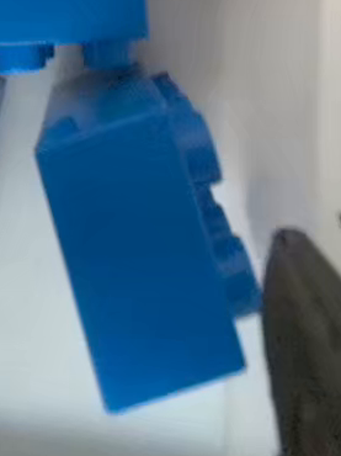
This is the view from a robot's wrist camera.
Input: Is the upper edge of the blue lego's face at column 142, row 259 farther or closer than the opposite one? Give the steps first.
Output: Normal (right, down, forward): [0.05, 0.22, -0.97]
Result: closer
